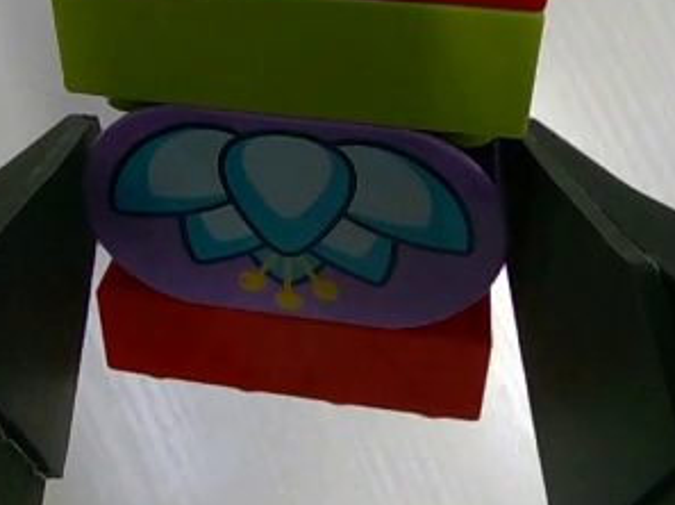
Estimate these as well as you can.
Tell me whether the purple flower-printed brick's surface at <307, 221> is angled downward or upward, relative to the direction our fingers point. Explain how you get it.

Normal (right, down, forward): [-0.12, 0.65, -0.75]
Fingers: [-0.02, -0.90, 0.44]
Result: Up.

